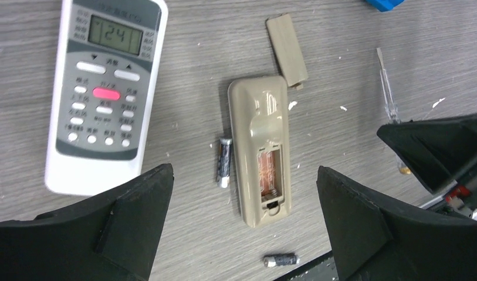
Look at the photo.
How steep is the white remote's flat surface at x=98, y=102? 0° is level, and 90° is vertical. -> 0°
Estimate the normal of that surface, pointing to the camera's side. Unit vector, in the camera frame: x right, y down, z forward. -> [0.39, 0.25, -0.89]
